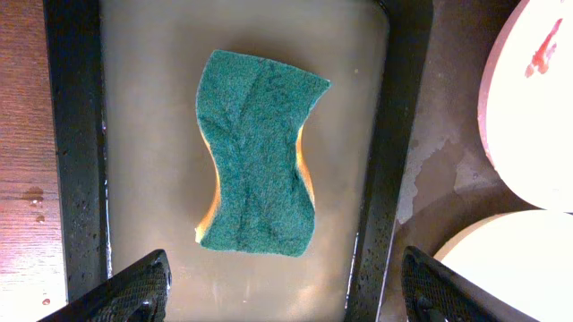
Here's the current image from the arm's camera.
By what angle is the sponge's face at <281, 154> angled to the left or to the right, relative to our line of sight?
5 degrees right
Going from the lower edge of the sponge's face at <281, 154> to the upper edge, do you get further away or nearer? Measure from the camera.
Nearer
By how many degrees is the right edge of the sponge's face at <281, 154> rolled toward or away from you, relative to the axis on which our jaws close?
6 degrees away
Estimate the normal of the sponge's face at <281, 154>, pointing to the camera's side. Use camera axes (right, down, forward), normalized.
x=0.10, y=0.19, z=-0.98
